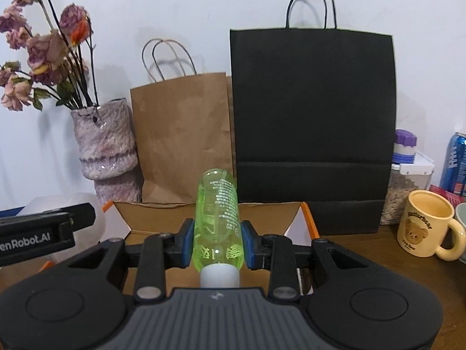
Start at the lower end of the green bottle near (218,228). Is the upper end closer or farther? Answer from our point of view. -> Farther
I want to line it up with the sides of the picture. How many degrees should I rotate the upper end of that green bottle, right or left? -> Turn it right by 1 degree
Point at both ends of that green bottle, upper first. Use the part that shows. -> (217,169) and (218,287)
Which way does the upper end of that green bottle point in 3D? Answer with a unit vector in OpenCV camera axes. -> [-0.06, -0.57, 0.82]
